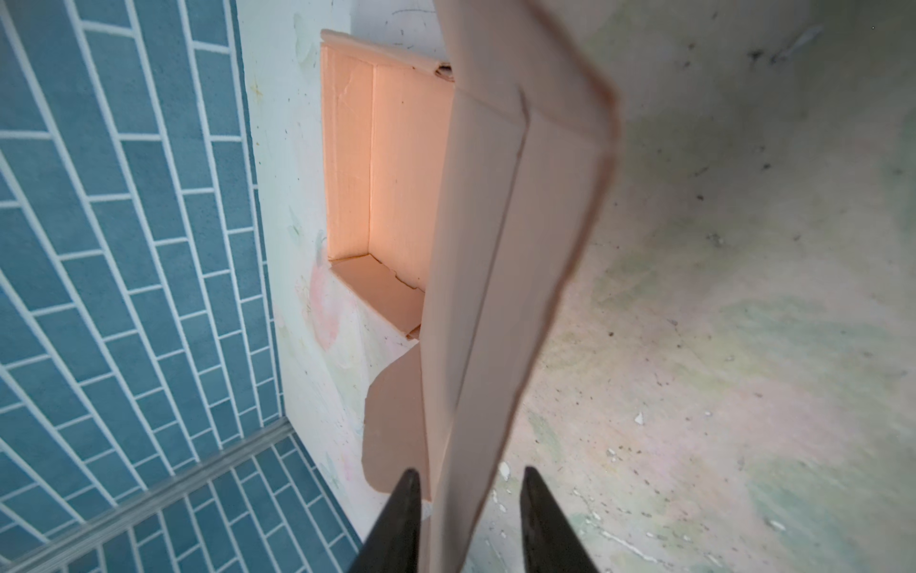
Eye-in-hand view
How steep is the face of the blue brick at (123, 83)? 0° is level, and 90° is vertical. 89 degrees
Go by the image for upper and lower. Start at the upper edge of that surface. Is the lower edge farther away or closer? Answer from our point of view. farther away
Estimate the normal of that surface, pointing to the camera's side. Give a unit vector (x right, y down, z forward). [0.69, 0.55, -0.47]
